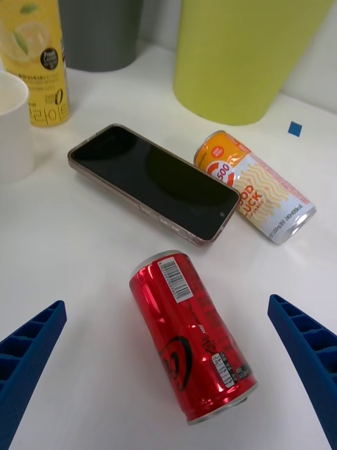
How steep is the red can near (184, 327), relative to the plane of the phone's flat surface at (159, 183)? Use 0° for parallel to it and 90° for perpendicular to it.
1°.
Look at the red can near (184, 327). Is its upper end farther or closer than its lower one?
Farther.
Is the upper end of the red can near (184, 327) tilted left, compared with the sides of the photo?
Yes.
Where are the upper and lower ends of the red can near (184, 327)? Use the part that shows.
(152, 256) and (223, 412)
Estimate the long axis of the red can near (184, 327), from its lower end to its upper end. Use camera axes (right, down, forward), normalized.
(-0.41, -0.79, 0.46)
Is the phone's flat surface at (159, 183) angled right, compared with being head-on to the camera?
Yes.
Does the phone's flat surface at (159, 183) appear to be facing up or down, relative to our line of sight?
Up.
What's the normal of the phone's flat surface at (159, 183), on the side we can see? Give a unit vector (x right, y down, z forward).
(0.18, -0.58, -0.80)
